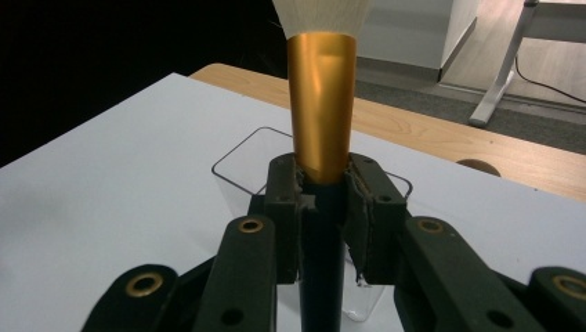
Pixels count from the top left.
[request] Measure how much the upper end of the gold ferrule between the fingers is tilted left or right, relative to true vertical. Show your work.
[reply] Ends: upper [324, 32]; lower [323, 183]
Axis, lower to upper (right, down, forward): [-0.02, -0.94, -0.34]
Up: [-0.13, -0.71, -0.69]
Result: 5° right
